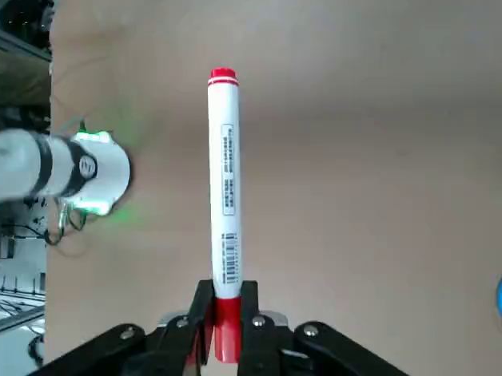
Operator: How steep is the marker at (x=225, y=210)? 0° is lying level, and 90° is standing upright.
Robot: 0°
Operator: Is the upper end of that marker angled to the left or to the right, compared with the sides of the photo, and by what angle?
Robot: to the left by 1°
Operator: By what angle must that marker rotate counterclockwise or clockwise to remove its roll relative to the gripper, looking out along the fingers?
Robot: turn it clockwise by 1°
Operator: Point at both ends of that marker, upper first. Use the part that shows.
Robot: (x=222, y=67) and (x=229, y=363)
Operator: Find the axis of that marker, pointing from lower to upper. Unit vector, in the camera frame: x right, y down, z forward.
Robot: x=-0.03, y=-1.00, z=0.05
